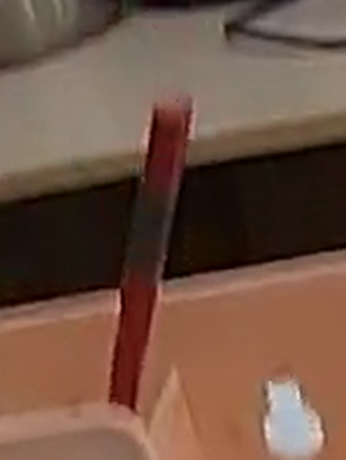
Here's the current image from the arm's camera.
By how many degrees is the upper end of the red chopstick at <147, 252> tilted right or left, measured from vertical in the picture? Right by 10 degrees
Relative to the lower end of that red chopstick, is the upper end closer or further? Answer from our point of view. Closer
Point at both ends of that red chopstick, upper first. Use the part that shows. <175, 96> and <121, 409>
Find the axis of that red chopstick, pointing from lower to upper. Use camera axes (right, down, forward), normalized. (0.15, -0.80, -0.58)
